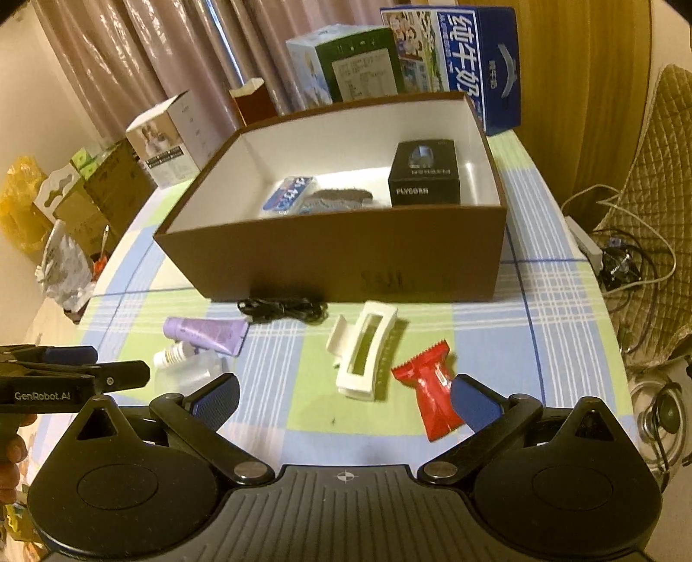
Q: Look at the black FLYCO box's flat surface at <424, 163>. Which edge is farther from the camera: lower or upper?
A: The upper edge
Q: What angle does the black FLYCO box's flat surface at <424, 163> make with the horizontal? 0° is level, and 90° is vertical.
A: 7 degrees
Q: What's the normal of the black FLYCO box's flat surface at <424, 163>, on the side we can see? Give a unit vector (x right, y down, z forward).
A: [-0.23, -0.70, -0.68]
